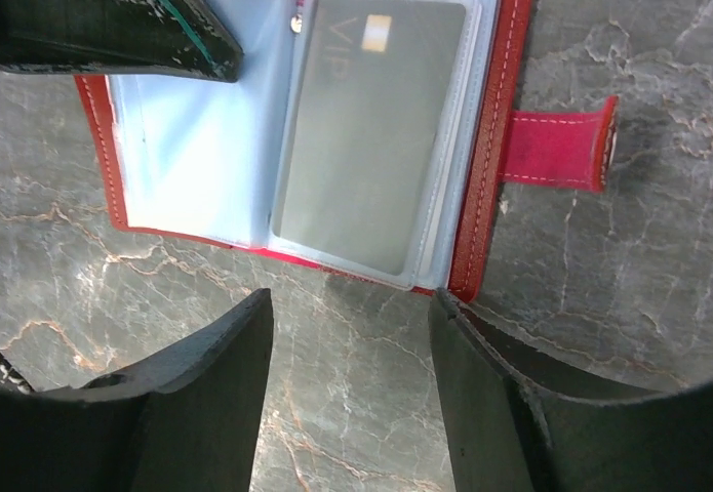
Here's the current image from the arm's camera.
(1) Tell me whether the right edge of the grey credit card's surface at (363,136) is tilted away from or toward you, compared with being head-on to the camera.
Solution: Toward
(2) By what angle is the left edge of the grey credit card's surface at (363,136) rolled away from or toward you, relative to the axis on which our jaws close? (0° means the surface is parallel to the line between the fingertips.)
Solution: 23 degrees away
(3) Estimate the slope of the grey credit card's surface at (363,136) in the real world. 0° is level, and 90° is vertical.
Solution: 1 degree
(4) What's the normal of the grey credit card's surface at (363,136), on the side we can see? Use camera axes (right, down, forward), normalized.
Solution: [-0.39, 0.12, -0.91]
